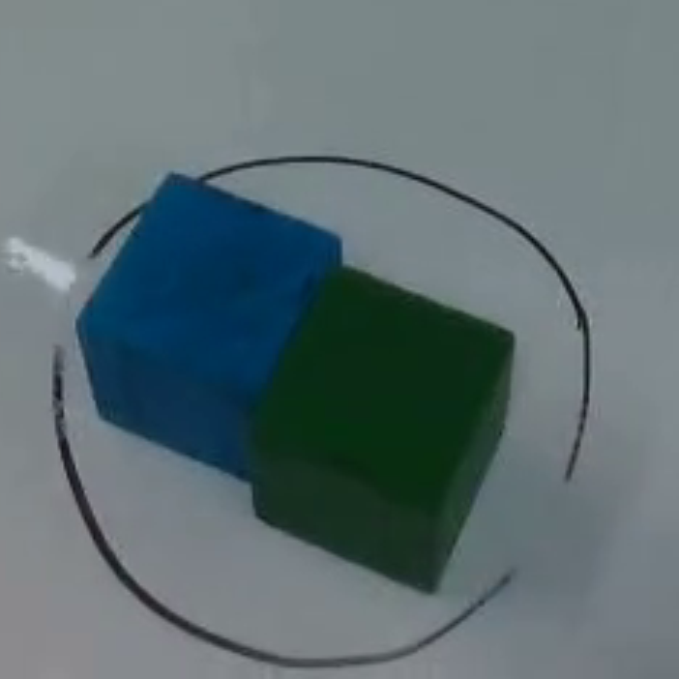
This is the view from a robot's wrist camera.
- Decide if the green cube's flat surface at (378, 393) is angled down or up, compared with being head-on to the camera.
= Up.
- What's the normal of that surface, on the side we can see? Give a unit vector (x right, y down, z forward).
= (0.01, -0.48, -0.88)
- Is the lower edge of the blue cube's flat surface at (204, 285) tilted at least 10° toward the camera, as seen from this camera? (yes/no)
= Yes.
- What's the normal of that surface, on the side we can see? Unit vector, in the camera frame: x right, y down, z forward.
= (-0.01, -0.48, -0.88)
